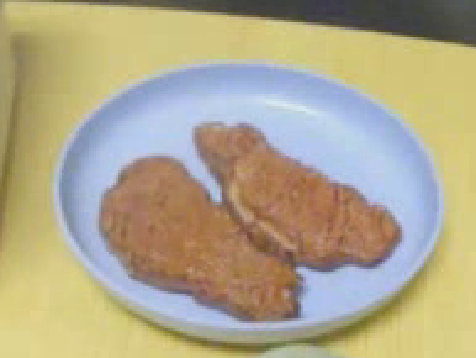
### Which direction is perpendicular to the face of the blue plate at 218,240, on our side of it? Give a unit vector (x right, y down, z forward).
[0.07, -0.74, -0.67]

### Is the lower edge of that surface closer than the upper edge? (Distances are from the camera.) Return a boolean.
True

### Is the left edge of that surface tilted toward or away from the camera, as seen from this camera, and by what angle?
Toward by 4°

